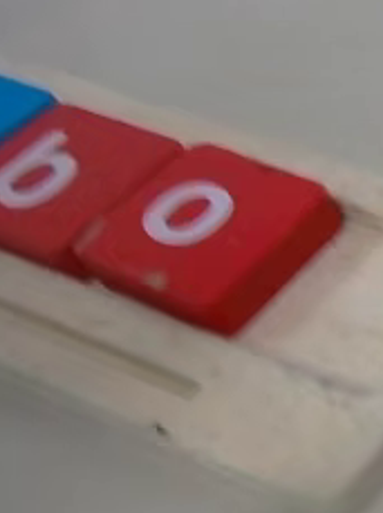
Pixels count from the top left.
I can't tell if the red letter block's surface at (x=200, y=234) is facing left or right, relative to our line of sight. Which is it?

left

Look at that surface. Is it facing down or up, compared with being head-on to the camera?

up

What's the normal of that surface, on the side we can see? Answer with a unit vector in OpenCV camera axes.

(-0.40, -0.68, -0.61)

